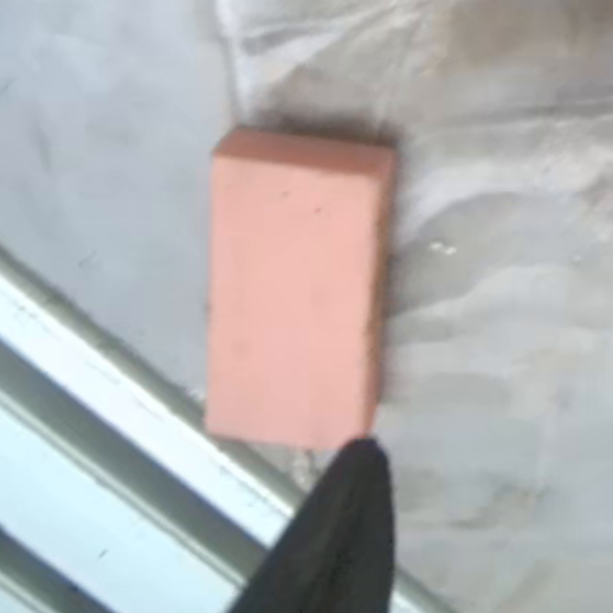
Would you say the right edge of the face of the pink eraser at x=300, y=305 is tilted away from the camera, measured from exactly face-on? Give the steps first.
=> Normal (right, down, forward): x=-0.26, y=0.56, z=-0.79
Result: No
